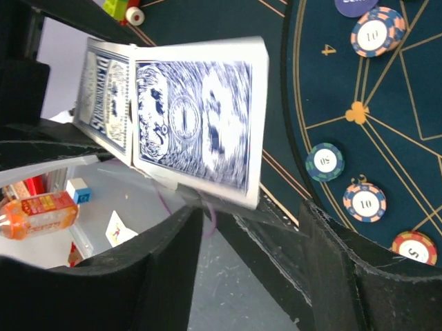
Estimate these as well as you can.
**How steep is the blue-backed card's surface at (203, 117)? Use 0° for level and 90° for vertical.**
0°

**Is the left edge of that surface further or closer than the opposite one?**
further

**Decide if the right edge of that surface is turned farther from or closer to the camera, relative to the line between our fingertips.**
closer to the camera

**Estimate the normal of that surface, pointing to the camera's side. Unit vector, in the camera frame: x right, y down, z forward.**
(-0.68, 0.14, -0.72)

